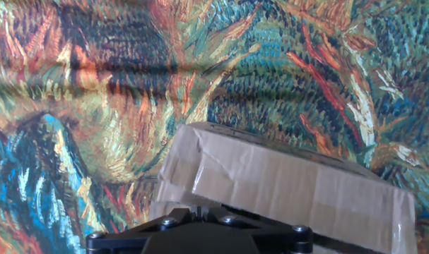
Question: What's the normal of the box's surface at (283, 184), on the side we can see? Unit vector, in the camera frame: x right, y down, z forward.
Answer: [0.08, -0.26, -0.96]

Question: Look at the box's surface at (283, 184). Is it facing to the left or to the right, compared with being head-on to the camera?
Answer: right

